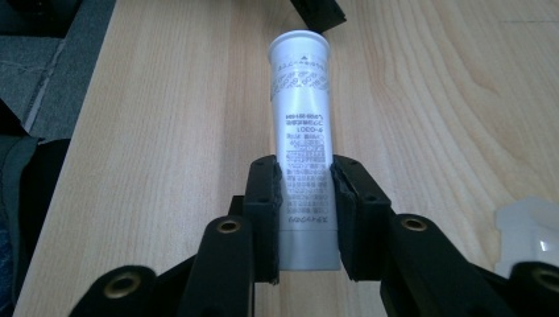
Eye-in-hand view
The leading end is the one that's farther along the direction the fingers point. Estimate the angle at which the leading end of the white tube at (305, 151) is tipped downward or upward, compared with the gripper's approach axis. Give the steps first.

Ends: upper (299, 30); lower (311, 270)
Axis, lower to upper (right, down, forward): (-0.03, -0.97, 0.24)
Fingers: (-0.01, -0.31, 0.95)
Result: upward by 58 degrees

